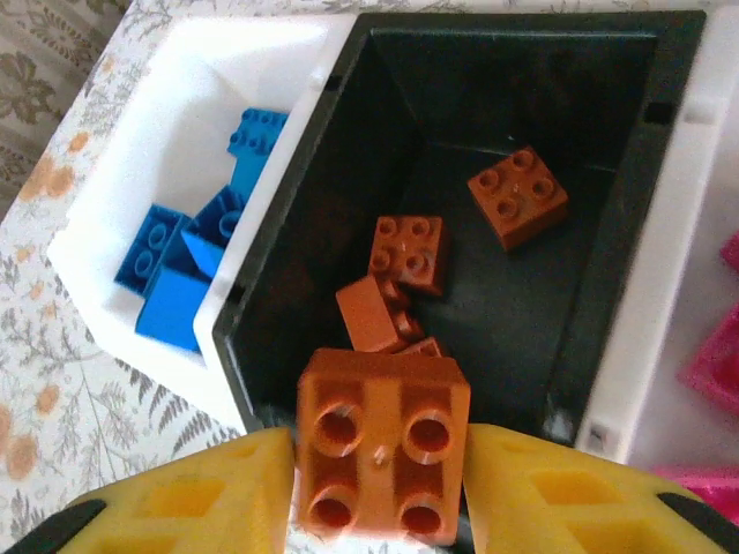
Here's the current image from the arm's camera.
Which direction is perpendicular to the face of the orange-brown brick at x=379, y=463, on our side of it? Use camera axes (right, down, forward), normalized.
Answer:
(-0.10, 0.09, -0.99)
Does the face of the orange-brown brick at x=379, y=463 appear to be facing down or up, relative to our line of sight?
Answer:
Down
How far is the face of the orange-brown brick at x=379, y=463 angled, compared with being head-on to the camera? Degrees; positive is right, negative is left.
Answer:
-5
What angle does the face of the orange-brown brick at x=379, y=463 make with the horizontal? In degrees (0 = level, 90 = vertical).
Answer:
30°
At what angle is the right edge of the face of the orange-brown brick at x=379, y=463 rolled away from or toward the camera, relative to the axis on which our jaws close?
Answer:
Toward the camera by 6°
